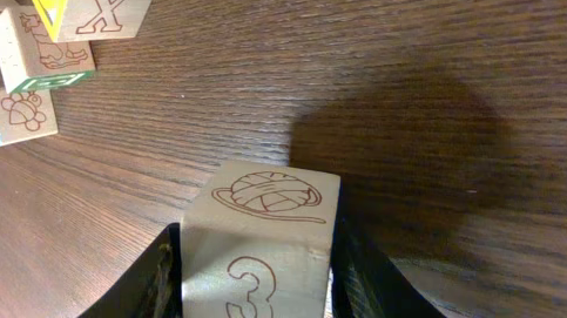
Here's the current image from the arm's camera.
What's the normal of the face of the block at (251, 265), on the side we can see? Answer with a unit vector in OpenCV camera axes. (-0.18, 0.35, -0.92)
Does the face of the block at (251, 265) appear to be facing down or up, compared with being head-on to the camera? down
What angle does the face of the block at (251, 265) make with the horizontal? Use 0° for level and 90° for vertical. 27 deg
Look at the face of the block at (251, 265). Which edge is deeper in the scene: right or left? the left edge
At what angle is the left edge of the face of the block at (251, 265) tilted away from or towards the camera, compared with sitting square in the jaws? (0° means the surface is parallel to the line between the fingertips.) away from the camera by 14 deg
